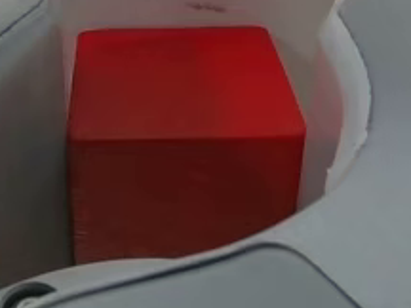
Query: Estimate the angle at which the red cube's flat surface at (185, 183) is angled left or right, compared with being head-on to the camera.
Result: Right by 6°.
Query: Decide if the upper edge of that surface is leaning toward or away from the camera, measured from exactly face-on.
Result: Toward the camera.
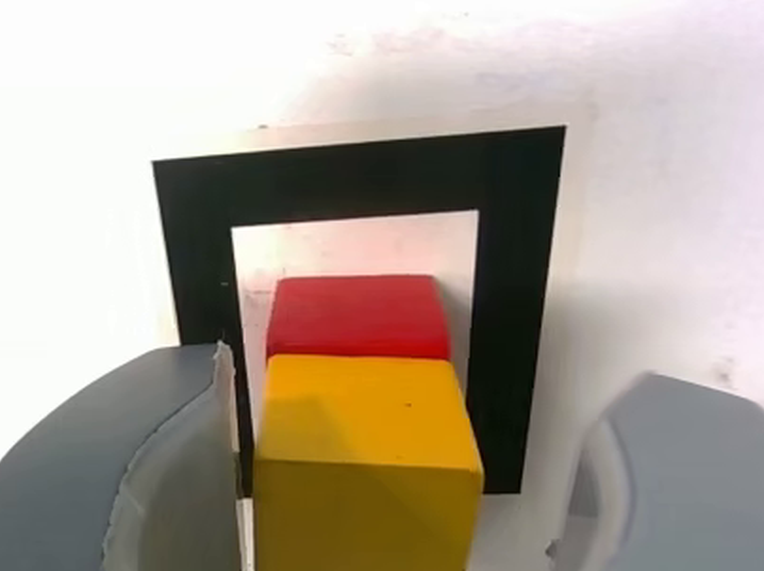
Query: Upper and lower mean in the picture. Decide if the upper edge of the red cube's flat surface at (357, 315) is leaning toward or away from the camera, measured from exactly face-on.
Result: Away from the camera.
